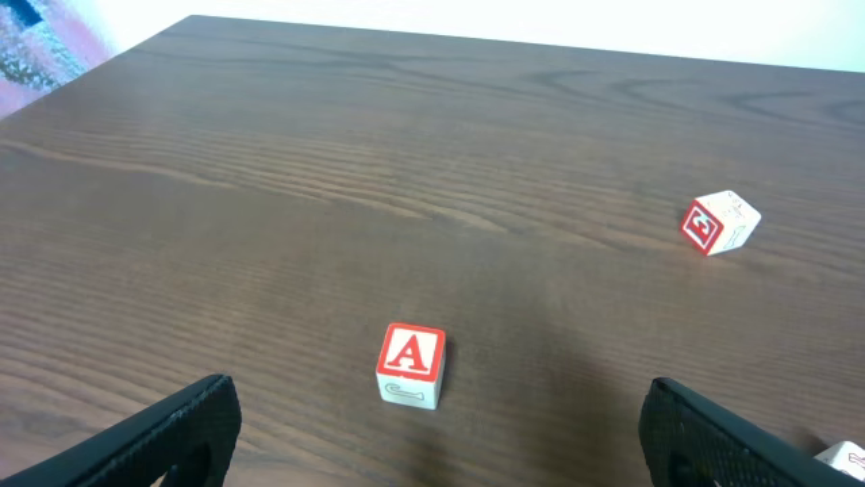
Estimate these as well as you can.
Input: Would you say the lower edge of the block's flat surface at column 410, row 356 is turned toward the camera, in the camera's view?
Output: yes
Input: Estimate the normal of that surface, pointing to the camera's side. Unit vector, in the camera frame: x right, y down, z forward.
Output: [-0.05, -0.69, -0.72]
